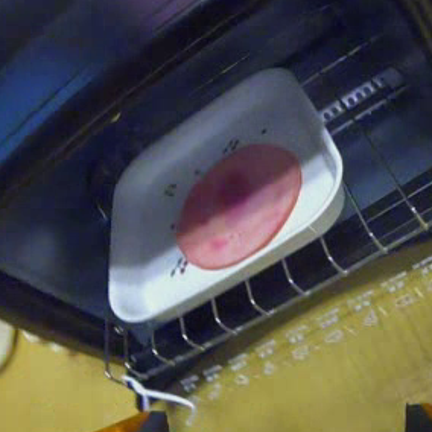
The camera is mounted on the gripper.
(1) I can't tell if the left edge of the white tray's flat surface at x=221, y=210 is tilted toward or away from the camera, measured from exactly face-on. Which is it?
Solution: Away.
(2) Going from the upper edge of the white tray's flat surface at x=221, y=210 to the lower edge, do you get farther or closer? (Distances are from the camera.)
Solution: Closer.
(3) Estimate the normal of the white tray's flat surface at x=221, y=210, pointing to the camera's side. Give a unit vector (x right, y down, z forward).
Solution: x=-0.64, y=-0.47, z=-0.61
